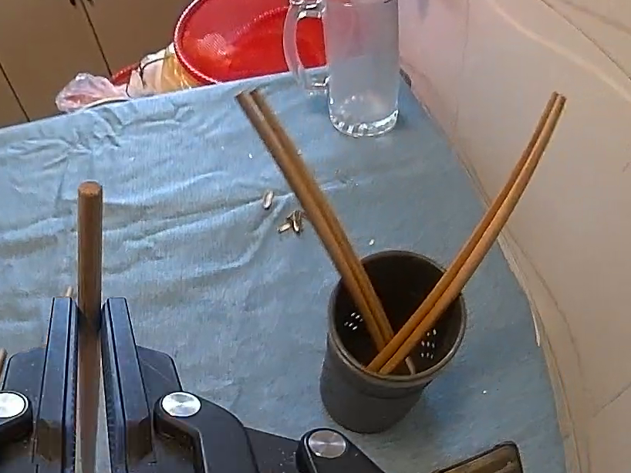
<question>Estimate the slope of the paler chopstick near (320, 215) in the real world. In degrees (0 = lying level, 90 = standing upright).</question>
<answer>58 deg</answer>
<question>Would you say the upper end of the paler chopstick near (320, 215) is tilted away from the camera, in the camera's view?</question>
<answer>Nope</answer>
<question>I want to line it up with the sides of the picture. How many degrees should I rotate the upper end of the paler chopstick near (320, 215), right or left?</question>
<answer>Turn it right by 30 deg</answer>
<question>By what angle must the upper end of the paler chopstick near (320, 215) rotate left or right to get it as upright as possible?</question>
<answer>Turn it right by 30 deg</answer>
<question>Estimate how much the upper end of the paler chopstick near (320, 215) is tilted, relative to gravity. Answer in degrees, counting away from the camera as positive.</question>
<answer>13</answer>
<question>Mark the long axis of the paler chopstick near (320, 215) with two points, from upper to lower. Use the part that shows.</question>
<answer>(242, 91) and (386, 344)</answer>
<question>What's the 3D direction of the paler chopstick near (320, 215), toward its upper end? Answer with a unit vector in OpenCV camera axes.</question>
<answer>(-0.45, -0.73, -0.51)</answer>
